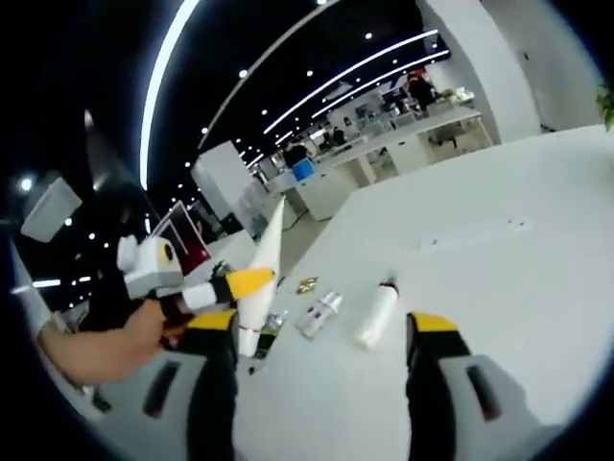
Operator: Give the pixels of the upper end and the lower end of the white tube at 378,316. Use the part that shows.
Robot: 391,283 and 364,347
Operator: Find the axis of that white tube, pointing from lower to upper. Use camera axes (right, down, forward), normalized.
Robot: x=0.52, y=-0.67, z=0.53
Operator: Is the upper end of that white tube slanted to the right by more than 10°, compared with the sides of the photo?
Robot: Yes
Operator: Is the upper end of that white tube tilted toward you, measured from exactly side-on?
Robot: No
